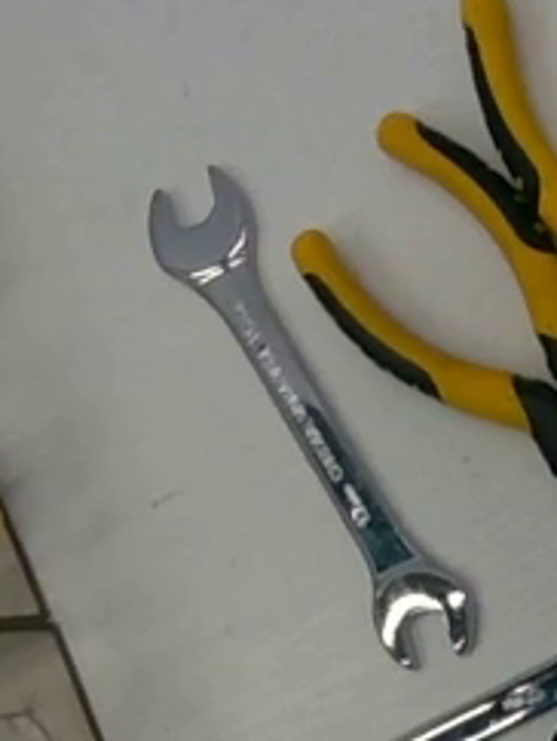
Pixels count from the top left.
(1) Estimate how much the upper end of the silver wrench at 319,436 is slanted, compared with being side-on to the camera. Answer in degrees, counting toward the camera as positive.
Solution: -21
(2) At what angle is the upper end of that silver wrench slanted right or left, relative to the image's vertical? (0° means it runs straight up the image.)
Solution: Left by 29 degrees.
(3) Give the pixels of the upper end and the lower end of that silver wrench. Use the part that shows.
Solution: 177,180 and 446,663
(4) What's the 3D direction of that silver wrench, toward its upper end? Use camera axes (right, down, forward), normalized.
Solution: [-0.44, -0.81, 0.39]
